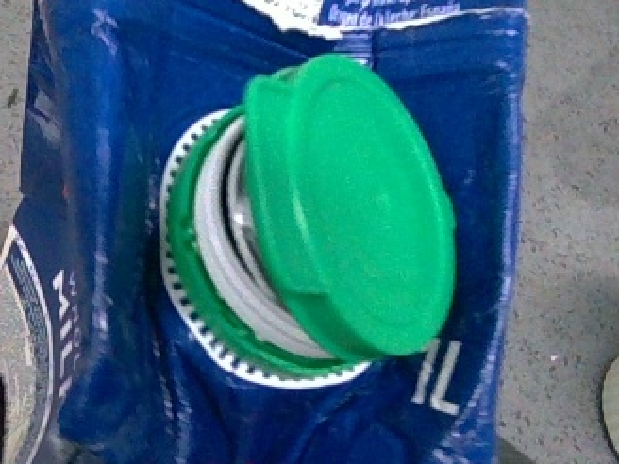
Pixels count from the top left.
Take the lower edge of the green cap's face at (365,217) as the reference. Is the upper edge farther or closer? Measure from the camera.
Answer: farther
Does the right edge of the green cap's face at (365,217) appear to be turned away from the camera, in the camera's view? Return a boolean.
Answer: true
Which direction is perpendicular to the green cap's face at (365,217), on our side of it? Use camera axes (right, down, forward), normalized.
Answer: [0.69, -0.28, -0.67]
